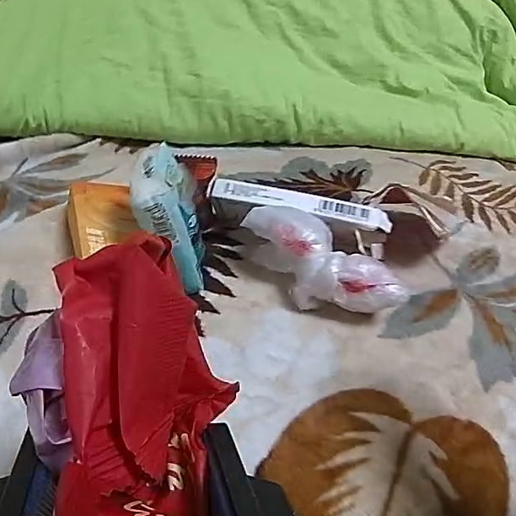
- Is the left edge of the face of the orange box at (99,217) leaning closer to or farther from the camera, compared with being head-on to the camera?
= Closer
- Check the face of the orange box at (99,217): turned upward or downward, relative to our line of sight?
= Up
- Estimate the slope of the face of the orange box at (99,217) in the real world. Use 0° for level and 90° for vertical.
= 15 deg
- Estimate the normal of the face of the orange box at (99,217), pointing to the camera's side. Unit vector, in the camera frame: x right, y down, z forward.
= [0.33, -0.82, -0.46]
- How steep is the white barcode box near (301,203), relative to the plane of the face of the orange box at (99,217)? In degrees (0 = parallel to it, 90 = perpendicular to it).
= 13 deg
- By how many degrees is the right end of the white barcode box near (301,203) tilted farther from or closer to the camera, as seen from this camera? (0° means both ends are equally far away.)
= Closer by 6 deg
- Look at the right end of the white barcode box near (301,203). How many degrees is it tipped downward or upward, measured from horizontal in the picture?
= Down by 12 deg
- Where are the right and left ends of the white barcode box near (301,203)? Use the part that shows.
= (392,223) and (210,185)
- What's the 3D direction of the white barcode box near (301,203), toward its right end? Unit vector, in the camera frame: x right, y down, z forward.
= [0.96, 0.21, -0.16]
